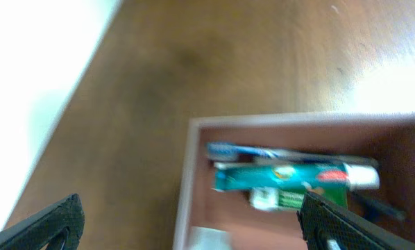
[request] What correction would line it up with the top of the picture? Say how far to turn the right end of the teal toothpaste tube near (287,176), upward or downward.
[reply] turn it 1 deg downward
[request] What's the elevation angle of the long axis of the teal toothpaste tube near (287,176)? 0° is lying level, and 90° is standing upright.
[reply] 7 deg
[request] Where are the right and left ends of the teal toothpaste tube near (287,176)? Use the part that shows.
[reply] (378,175) and (214,177)
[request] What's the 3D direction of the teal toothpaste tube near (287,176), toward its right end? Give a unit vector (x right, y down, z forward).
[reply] [0.94, -0.09, -0.32]
